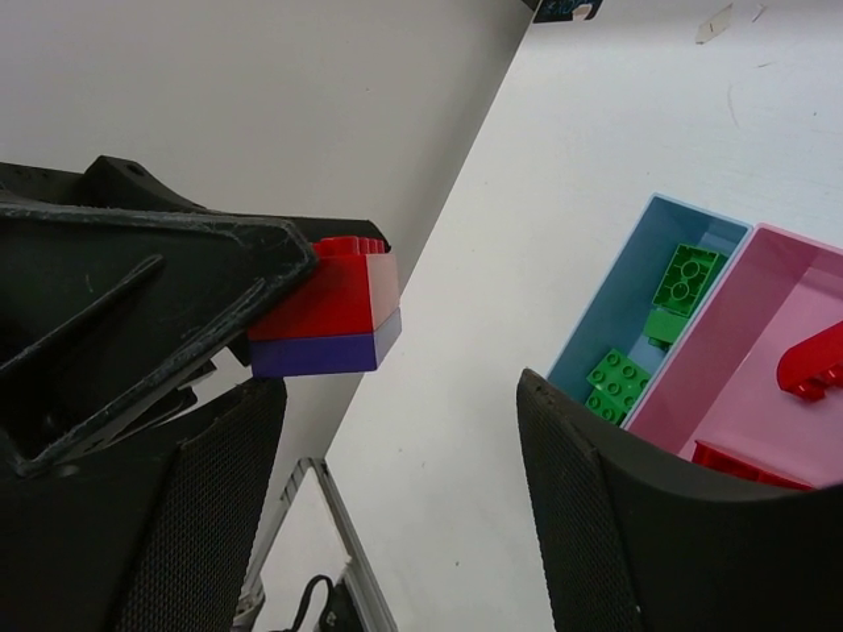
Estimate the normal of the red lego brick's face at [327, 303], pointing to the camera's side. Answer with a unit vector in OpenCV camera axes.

[-0.03, 0.15, -0.99]

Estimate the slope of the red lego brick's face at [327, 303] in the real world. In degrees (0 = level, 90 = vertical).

59°

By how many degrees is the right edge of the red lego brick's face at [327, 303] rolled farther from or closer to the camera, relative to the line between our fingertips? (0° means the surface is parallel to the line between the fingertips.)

1° closer

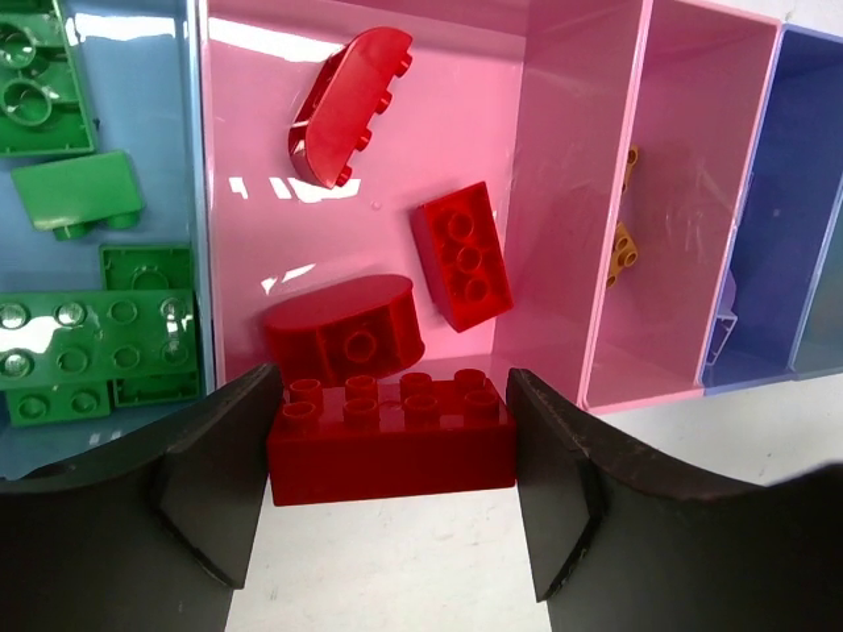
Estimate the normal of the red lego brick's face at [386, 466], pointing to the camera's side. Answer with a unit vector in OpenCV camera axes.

[0.09, 0.29, -0.95]

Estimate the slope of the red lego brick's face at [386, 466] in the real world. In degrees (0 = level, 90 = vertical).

19°

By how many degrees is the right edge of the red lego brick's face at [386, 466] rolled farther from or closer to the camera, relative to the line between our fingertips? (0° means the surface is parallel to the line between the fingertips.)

5° farther

